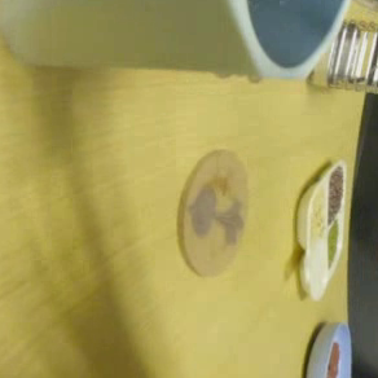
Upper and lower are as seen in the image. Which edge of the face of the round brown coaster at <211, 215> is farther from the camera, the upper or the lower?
lower
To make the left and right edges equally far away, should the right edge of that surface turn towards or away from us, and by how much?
turn it towards us by 56 degrees
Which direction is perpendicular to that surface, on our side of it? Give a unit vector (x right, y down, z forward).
[0.79, 0.07, -0.60]
